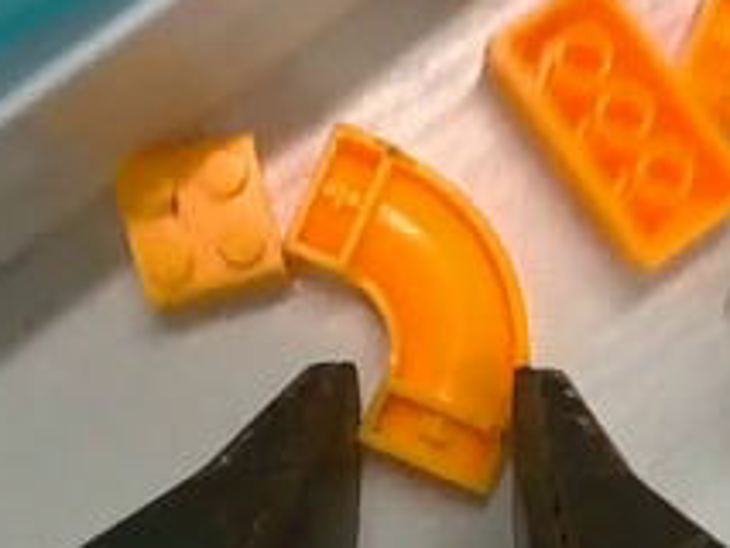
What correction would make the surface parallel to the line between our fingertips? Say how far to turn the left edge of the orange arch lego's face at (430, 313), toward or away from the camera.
turn it 4° away from the camera
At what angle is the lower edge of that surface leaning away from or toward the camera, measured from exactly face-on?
8° toward
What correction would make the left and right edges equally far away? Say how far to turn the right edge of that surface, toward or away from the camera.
0°
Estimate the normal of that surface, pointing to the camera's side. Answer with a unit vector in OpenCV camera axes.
[-0.04, -0.16, -0.99]
